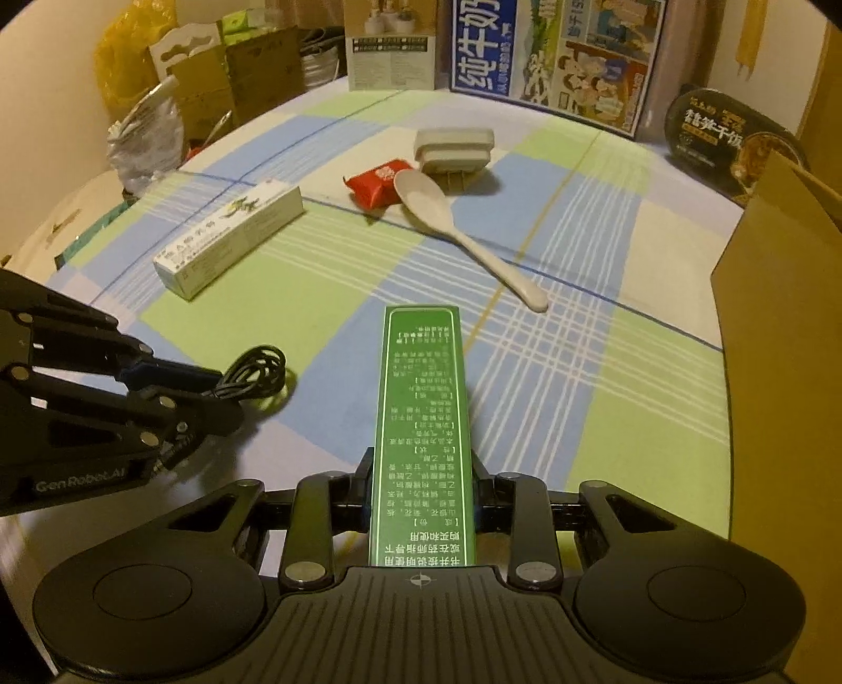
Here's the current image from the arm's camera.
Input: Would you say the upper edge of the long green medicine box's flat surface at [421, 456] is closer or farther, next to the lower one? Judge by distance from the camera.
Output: farther
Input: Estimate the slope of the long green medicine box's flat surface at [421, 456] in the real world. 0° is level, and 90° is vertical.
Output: 4°
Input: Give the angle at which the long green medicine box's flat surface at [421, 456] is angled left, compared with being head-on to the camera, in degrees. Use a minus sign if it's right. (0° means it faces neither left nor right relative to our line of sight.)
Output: 1
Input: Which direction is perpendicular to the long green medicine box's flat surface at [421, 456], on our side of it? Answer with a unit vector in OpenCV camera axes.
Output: x=-0.01, y=-0.66, z=-0.75
